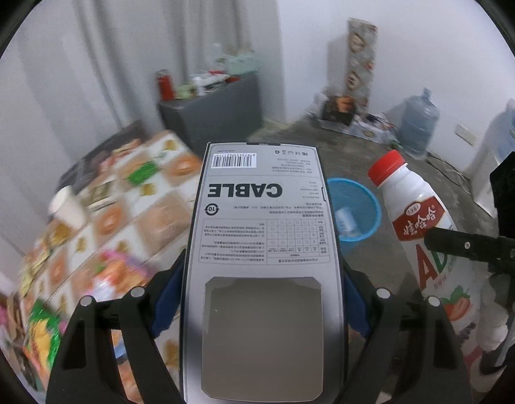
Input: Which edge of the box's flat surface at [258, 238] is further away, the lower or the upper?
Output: upper
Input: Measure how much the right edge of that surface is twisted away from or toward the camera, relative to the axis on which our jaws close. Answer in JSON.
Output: {"direction": "none", "degrees": 0}
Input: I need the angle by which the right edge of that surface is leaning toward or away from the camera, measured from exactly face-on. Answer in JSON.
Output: {"direction": "away", "degrees": 1}
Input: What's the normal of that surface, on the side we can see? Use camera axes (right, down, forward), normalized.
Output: (0.02, -0.52, -0.85)
